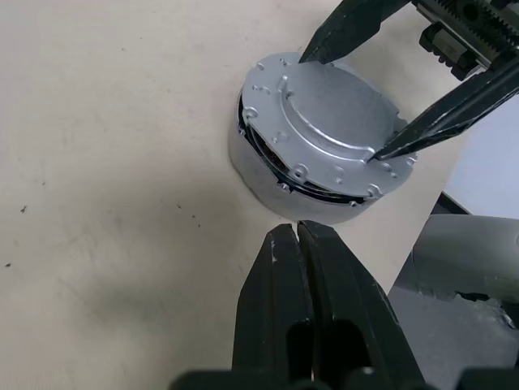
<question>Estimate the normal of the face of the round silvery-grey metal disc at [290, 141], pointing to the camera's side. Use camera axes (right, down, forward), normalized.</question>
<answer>[0.23, -0.42, -0.88]</answer>
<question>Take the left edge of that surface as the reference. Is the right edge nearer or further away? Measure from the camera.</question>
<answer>Further away</answer>
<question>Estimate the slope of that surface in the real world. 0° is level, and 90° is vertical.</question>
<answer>4°</answer>
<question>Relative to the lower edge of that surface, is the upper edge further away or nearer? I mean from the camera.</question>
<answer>Further away</answer>
